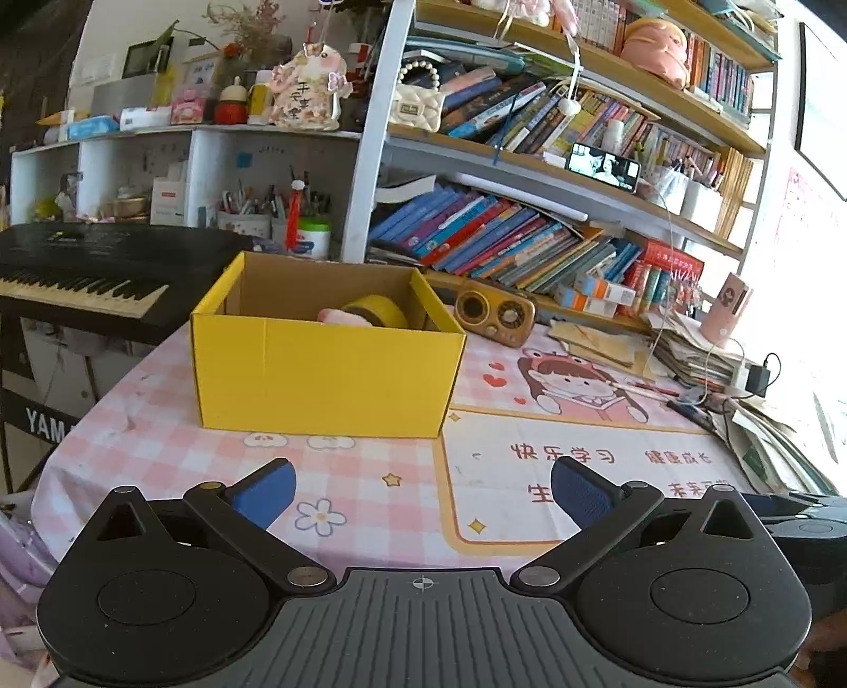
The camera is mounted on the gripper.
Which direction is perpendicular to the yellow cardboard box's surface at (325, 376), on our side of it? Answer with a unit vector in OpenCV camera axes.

(0.22, 0.46, -0.86)

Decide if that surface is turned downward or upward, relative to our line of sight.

Down

